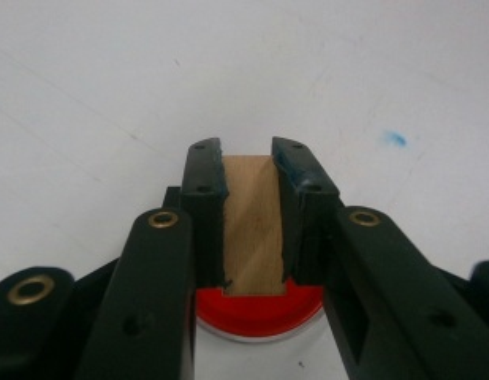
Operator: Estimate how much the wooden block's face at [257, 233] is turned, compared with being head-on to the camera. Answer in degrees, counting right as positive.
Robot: 5
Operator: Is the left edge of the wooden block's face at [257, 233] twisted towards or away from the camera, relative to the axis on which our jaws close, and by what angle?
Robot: 0 degrees
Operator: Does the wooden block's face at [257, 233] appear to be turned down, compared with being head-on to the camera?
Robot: No
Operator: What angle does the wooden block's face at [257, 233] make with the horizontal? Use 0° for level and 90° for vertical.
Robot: 6 degrees
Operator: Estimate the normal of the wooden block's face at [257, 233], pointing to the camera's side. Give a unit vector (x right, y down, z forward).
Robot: [0.04, -0.26, -0.96]
